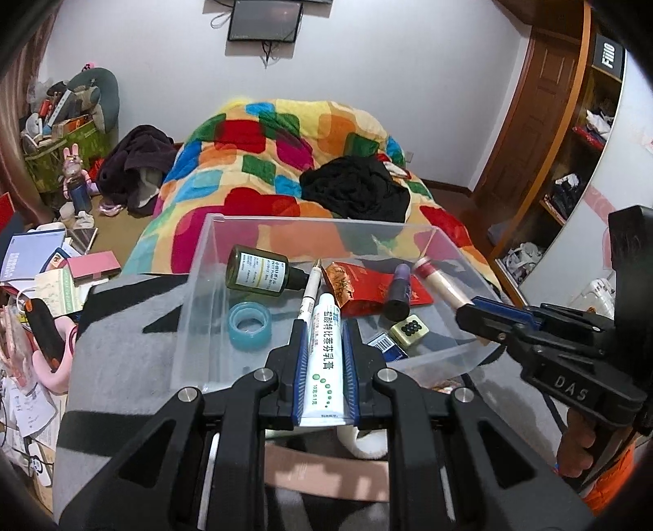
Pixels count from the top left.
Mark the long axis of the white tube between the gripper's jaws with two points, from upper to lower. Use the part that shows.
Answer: [327, 293] and [322, 427]
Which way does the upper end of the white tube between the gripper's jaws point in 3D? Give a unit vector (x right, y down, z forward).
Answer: [0.02, -0.47, 0.88]
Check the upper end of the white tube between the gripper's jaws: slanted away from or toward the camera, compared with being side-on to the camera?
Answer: away from the camera
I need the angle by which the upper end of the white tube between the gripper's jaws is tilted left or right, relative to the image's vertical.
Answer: 2° right
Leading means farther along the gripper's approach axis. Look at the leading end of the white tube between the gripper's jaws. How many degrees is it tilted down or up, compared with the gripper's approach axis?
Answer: 12° up
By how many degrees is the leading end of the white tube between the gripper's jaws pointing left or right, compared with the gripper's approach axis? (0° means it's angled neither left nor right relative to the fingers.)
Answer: 2° right
